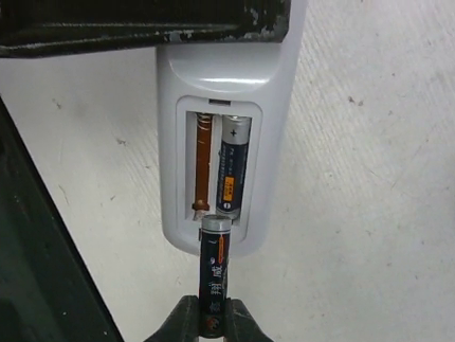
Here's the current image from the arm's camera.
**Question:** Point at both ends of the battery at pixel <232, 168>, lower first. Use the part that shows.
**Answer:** <227, 219> and <237, 116>

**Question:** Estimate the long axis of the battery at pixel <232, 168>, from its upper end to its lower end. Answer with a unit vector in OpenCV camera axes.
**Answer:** [-0.08, 0.88, 0.47]

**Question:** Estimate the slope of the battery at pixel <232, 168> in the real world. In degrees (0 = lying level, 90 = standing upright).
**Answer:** 29 degrees

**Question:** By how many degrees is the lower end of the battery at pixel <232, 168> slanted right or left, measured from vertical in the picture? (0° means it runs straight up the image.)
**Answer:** 5 degrees left

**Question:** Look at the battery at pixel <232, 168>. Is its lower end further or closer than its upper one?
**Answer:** Further

